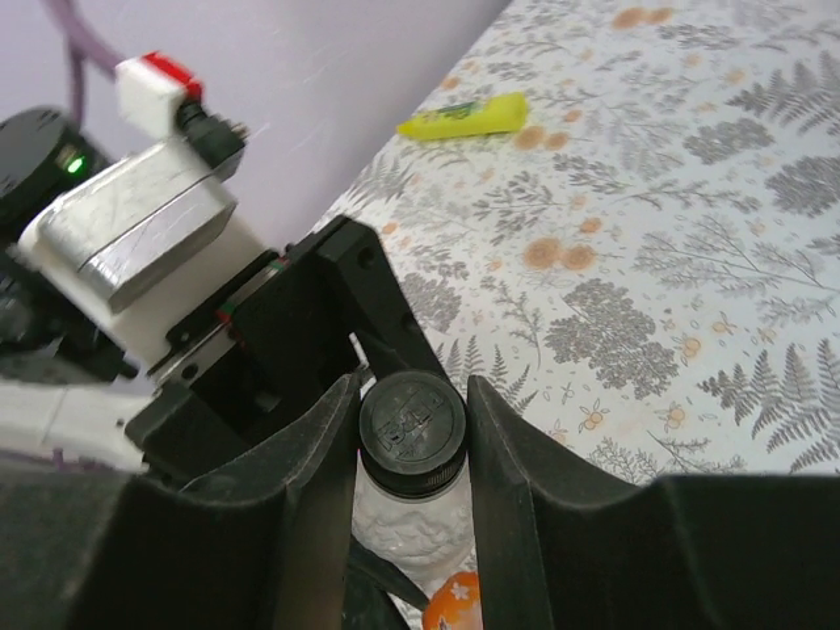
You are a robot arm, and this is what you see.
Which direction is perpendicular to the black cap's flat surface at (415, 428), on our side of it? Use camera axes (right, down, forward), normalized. x=-0.05, y=-0.43, z=-0.90
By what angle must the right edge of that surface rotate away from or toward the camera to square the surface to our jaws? turn it away from the camera by 3°
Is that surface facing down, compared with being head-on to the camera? nope
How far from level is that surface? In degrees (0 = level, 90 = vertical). 29°
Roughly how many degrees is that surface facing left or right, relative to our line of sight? left by 4°
